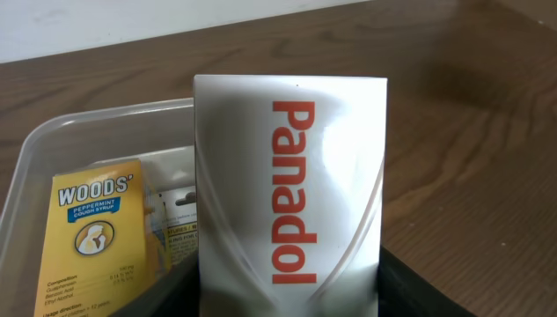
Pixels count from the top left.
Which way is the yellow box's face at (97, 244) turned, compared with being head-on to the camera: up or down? up
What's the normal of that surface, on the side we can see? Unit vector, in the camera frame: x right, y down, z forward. [0.18, -0.62, -0.76]
